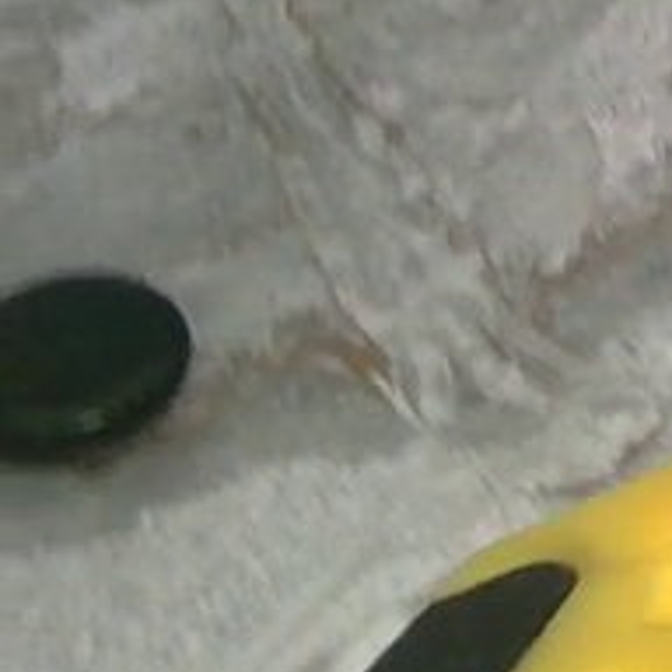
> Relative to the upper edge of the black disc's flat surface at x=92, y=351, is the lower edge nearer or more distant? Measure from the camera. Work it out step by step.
Normal (right, down, forward): (0.10, -0.54, -0.83)
Result: Nearer.
